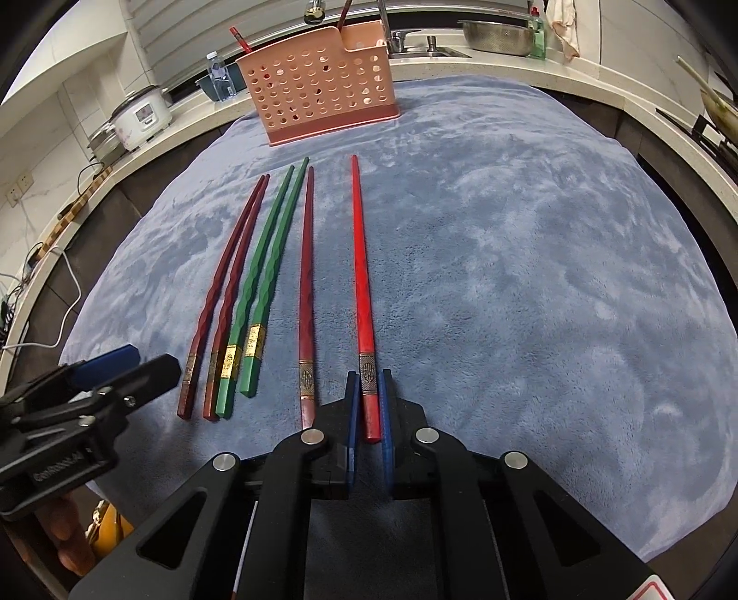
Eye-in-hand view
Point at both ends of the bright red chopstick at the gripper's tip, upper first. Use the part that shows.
354,155 and 373,443
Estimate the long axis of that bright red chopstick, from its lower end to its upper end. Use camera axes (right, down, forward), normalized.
(-0.07, -0.79, 0.61)
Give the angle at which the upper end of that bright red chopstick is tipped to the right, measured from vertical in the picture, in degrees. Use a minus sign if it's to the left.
-4
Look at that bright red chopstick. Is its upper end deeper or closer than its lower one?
deeper
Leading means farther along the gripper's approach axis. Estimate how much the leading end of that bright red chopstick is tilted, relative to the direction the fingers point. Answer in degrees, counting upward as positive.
39
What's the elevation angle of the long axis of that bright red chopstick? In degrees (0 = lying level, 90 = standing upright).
2 deg
